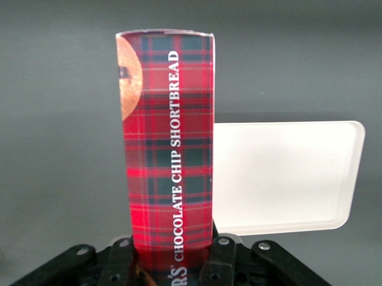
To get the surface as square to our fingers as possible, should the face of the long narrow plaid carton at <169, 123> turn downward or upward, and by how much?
turn it 4 degrees up
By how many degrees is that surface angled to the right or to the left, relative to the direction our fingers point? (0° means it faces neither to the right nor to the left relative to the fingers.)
3 degrees right
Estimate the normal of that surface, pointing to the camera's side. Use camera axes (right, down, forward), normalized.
x=0.06, y=0.22, z=-0.97
